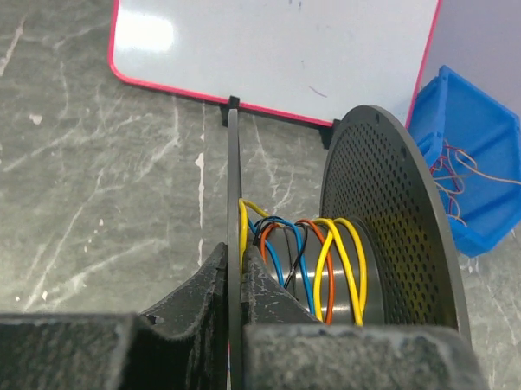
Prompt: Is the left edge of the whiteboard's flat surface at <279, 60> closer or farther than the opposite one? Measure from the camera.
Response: closer

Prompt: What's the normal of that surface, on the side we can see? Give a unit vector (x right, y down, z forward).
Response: [0.28, 0.21, -0.94]

